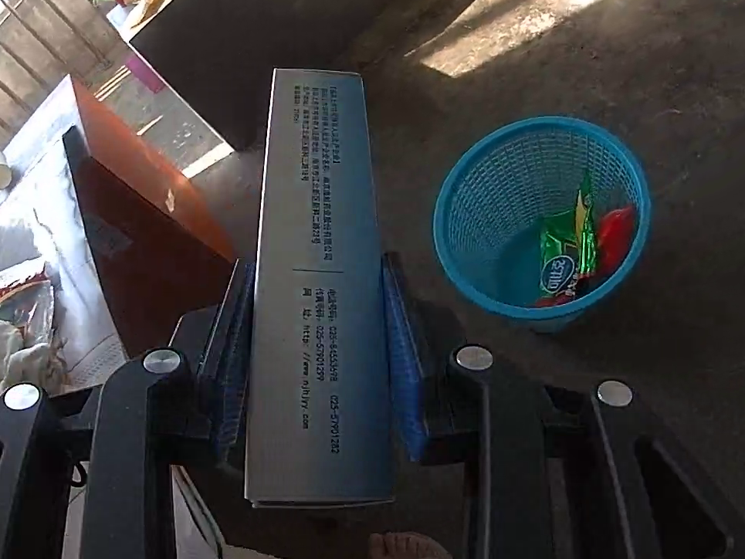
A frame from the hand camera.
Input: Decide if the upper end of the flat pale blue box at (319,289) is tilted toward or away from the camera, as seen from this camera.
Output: away from the camera
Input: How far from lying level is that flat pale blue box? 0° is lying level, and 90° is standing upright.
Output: 1 degree
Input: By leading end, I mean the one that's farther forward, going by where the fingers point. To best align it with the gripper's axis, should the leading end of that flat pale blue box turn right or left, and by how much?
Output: turn it right by 1 degree
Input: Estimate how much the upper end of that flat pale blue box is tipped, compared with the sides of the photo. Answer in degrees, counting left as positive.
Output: 1
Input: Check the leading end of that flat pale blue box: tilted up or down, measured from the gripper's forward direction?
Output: up
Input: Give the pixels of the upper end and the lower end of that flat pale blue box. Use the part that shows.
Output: (315,68) and (322,508)
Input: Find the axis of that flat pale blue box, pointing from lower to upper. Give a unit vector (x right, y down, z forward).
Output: x=-0.08, y=-0.90, z=0.43
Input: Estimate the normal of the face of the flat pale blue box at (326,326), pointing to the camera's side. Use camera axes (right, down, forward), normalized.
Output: x=0.22, y=-0.43, z=-0.87
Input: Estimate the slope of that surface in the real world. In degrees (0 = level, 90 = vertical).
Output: 36 degrees
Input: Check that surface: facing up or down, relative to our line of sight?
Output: up
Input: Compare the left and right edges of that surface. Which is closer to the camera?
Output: the left edge
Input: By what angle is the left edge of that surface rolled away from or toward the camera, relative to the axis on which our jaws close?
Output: toward the camera by 6 degrees
